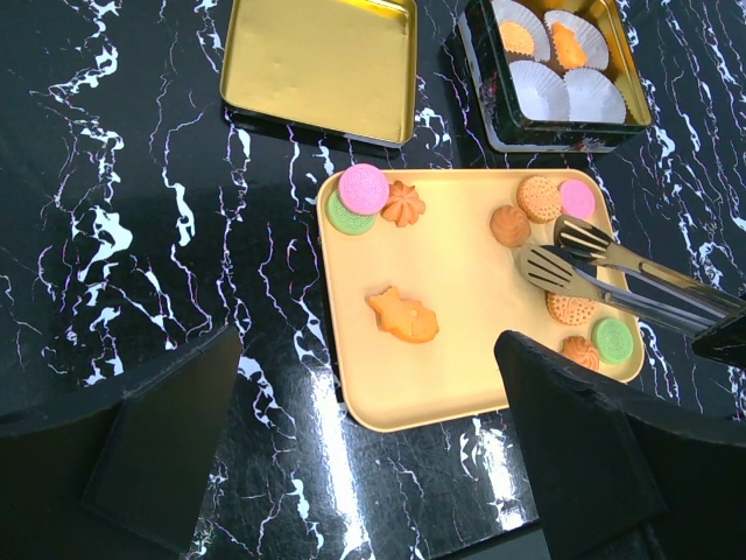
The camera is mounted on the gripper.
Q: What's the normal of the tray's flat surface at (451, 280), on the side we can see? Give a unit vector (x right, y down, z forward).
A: (0.29, -0.24, -0.92)
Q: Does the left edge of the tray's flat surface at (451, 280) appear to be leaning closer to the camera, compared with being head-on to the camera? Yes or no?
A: Yes
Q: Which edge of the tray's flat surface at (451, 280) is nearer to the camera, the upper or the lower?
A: The lower edge
